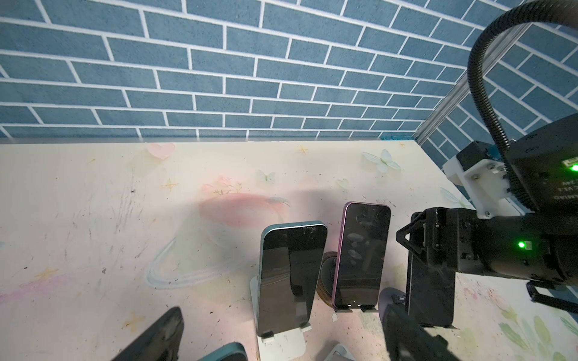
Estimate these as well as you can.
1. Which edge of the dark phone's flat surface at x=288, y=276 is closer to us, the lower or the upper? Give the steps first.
Normal (right, down, forward): x=0.35, y=0.36, z=-0.87
Result: the upper edge
